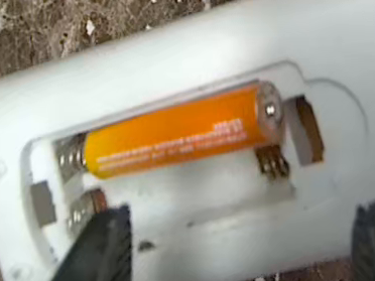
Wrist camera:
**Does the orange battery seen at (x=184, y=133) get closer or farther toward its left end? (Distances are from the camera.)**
farther

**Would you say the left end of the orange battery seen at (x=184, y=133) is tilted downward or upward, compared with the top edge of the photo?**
down

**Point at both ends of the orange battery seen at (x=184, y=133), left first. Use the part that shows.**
(x=81, y=158) and (x=283, y=108)

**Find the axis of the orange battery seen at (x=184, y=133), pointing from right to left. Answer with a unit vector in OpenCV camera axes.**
(-0.88, 0.18, 0.45)

